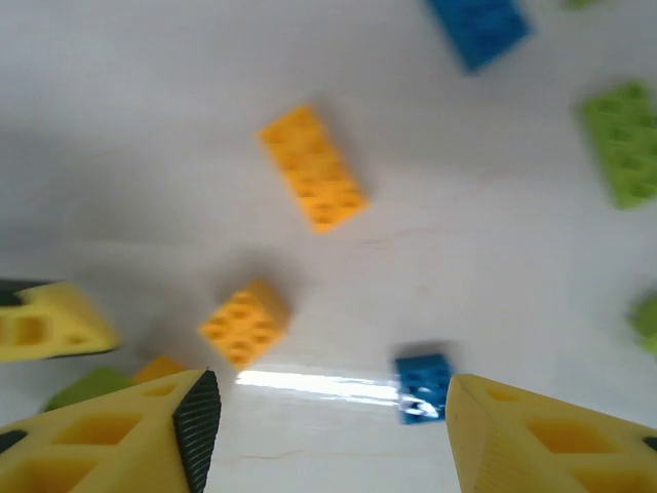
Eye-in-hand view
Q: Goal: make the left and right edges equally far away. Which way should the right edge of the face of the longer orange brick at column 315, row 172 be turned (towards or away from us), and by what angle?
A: Turn it 7 degrees away from us
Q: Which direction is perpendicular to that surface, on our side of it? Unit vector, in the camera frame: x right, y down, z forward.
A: x=-0.10, y=0.13, z=-0.99
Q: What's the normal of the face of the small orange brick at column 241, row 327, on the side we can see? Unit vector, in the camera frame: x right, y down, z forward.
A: x=-0.01, y=0.07, z=-1.00
